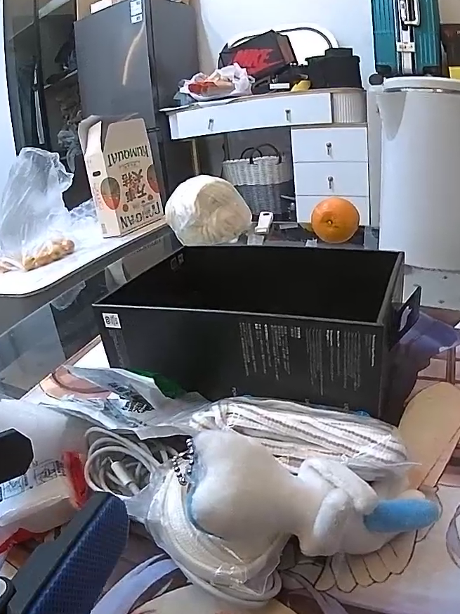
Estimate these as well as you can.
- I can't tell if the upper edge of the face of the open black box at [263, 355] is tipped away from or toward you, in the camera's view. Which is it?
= toward
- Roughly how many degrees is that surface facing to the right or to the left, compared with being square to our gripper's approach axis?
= left by 18 degrees
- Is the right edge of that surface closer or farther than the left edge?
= closer
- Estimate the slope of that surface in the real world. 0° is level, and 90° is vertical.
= 90 degrees
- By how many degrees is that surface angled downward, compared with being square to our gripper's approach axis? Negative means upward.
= 20
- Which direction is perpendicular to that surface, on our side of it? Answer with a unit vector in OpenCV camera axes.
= [-0.44, 0.41, -0.80]
